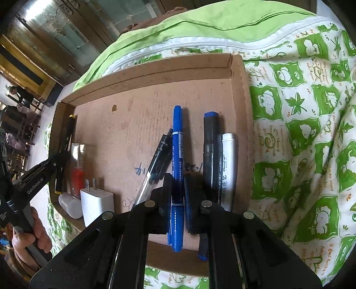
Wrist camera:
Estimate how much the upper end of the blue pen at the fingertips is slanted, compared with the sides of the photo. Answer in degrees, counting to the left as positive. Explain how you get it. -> Ends: upper 177,105; lower 177,251
Result: 0
